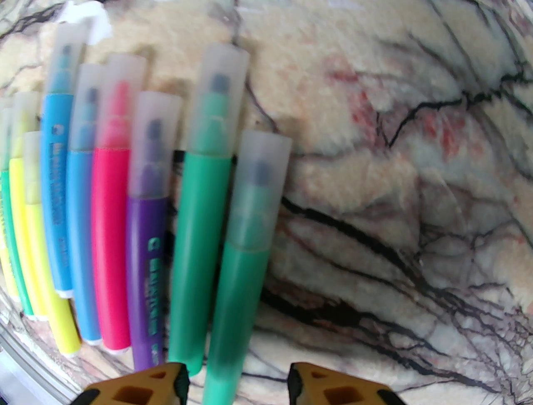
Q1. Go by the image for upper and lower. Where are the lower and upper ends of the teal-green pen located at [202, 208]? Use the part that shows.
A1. [183, 374] and [231, 44]

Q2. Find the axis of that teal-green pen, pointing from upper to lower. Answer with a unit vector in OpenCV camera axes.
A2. (-0.18, 0.97, 0.14)

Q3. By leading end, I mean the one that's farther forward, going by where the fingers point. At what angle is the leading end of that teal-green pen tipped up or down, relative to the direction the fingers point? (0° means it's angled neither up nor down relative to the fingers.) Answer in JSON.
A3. {"direction": "up", "degrees": 74}

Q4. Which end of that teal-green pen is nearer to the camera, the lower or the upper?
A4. Upper.

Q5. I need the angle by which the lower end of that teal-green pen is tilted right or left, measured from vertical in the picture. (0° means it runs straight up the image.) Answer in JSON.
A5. {"direction": "left", "degrees": 8}

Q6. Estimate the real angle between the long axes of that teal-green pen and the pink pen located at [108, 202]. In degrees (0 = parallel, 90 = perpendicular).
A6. 3 degrees.

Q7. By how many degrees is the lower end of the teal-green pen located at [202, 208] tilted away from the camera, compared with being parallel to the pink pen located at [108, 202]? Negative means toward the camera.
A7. 0

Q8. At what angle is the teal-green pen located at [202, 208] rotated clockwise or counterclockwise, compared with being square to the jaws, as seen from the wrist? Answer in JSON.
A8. {"direction": "clockwise", "degrees": 10}

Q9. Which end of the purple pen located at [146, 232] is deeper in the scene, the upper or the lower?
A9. Lower.

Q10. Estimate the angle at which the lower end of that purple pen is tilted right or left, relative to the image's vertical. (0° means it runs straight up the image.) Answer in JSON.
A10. {"direction": "left", "degrees": 2}

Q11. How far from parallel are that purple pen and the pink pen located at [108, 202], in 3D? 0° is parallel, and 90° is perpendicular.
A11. 2 degrees.

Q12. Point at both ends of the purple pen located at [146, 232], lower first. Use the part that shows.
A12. [150, 370] and [159, 92]

